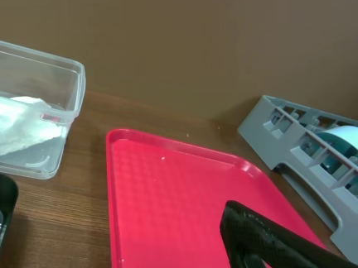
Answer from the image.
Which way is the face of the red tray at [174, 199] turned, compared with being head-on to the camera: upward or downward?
up

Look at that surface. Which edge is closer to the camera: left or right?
left

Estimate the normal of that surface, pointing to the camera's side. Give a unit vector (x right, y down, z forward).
x=0.41, y=-0.80, z=-0.43

